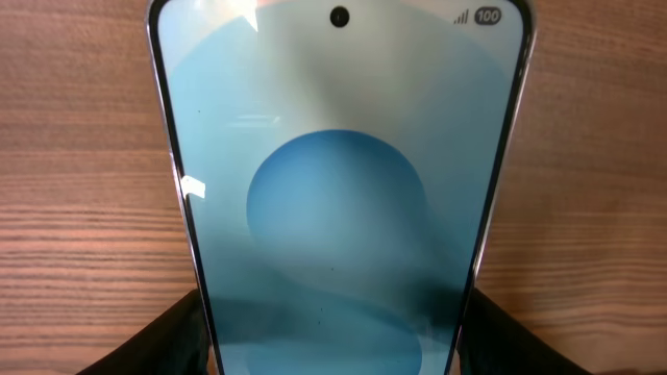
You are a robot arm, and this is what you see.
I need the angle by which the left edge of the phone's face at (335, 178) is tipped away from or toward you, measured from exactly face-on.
Toward by 1 deg

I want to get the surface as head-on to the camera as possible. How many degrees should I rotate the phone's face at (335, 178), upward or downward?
Turn it up by 20 deg

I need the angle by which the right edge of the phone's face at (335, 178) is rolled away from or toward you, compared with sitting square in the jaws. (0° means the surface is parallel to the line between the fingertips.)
Away by 1 deg

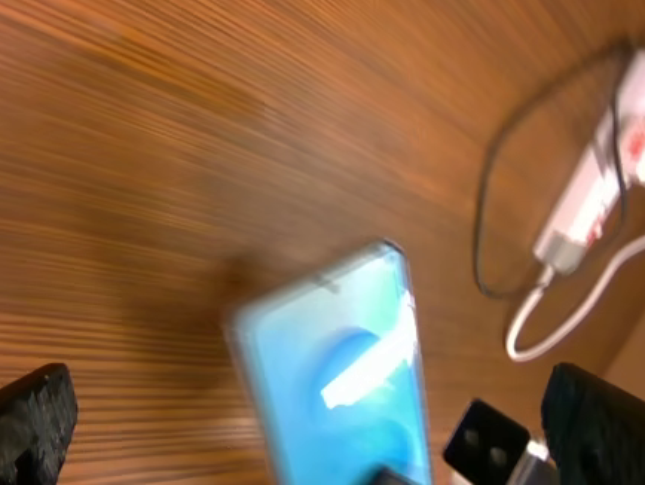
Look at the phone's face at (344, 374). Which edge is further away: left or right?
Right

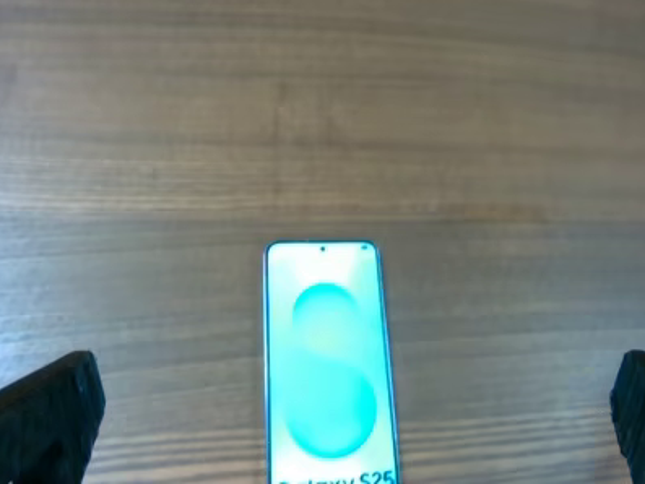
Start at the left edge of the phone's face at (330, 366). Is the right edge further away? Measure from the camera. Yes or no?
Yes

